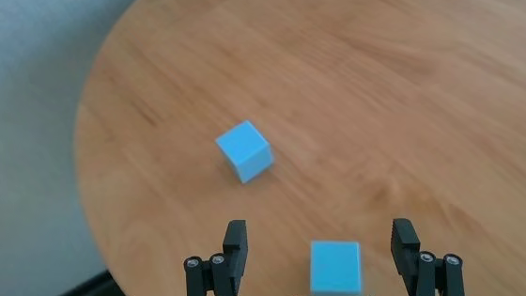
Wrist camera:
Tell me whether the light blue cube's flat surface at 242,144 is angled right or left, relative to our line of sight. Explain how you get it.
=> Normal (right, down, forward): x=-0.15, y=-0.50, z=-0.85
Result: left
